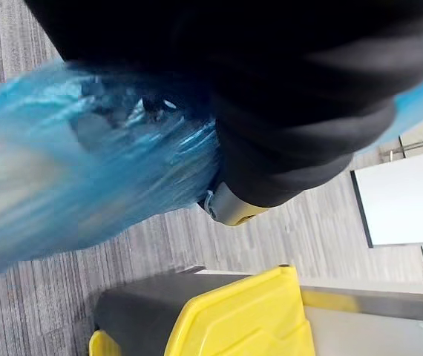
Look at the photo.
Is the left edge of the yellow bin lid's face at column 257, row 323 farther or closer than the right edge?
Closer.
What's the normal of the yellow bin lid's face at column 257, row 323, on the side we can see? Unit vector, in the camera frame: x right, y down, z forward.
(0.67, -0.27, -0.70)
